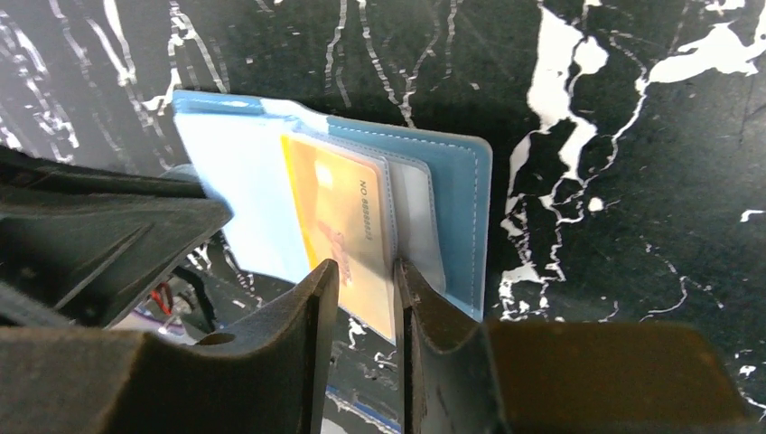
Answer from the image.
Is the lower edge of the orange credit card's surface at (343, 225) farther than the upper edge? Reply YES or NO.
YES

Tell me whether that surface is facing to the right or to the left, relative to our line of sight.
Left.

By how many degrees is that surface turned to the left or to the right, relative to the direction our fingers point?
Left by 40°.

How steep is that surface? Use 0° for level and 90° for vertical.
10°.

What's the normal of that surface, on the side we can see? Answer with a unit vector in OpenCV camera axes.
(-0.63, 0.45, -0.63)

